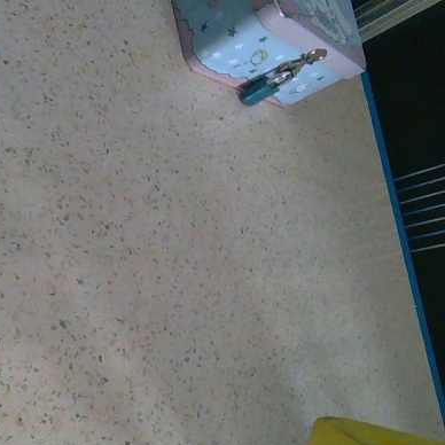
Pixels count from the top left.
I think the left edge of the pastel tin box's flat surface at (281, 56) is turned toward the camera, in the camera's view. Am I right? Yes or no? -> Yes
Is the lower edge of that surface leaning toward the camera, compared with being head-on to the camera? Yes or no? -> No
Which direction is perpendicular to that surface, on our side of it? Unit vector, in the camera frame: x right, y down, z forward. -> [0.17, 0.97, -0.16]
